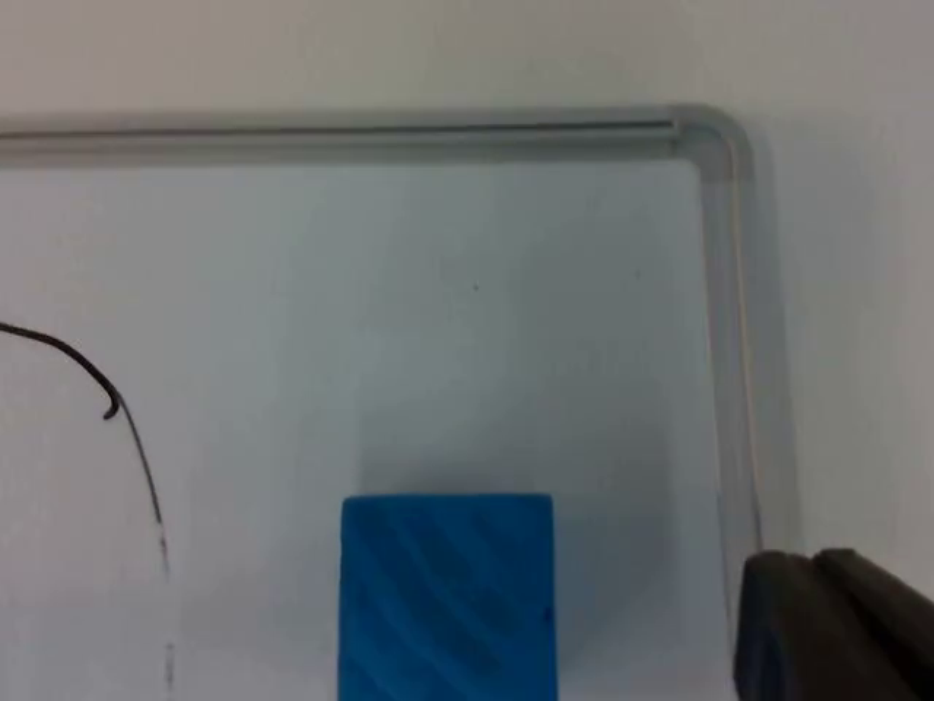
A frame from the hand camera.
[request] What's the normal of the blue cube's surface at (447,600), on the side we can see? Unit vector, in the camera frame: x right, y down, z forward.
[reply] [0.00, -0.23, -0.97]
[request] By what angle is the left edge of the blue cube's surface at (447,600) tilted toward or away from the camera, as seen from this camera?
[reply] away by 1 degree
